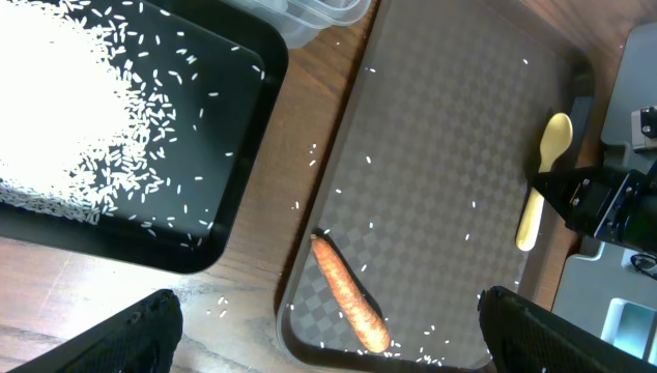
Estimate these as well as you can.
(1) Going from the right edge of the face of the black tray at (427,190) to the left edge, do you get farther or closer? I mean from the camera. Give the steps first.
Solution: Normal (right, down, forward): x=0.35, y=0.07, z=-0.93
Result: Closer.
